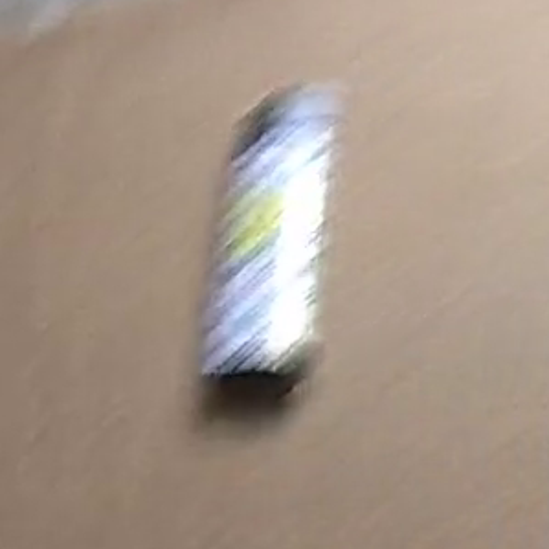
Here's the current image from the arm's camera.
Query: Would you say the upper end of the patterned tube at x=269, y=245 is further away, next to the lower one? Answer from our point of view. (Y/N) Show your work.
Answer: Ends: upper x=298, y=84; lower x=248, y=407
Axis, lower to upper (right, down, forward): (0.11, -0.77, 0.63)
Result: Y
